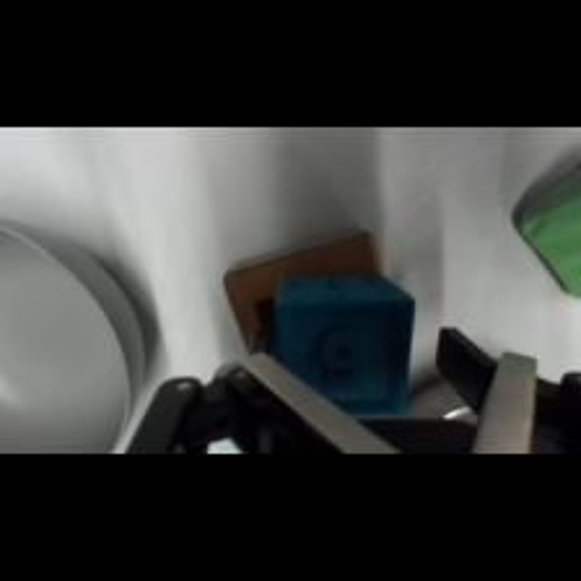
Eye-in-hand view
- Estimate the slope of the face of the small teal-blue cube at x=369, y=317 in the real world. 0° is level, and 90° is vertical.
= 2 degrees
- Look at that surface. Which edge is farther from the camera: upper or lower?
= Lower
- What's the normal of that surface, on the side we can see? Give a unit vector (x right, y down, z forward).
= [0.01, 0.24, -0.97]
